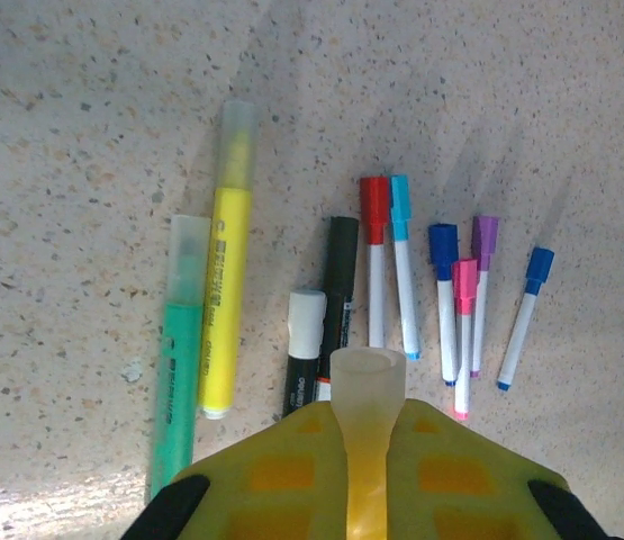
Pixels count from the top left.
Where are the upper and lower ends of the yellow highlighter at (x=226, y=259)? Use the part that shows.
(x=243, y=101) and (x=210, y=419)

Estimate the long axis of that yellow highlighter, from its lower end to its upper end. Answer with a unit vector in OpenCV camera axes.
x=0.11, y=-0.99, z=-0.08

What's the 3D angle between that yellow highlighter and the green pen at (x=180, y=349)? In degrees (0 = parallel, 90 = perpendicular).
1 degree

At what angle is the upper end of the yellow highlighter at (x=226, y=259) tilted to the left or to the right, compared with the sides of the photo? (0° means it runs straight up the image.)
to the right by 6 degrees

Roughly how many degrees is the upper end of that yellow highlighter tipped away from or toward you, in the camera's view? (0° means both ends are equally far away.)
toward me by 5 degrees

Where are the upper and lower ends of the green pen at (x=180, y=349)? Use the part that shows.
(x=189, y=216) and (x=170, y=495)

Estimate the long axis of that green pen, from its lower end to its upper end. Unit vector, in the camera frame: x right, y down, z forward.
x=0.09, y=-0.99, z=-0.08

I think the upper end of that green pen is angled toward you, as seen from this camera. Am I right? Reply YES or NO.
YES

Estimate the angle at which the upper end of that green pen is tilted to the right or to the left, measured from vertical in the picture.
to the right by 4 degrees

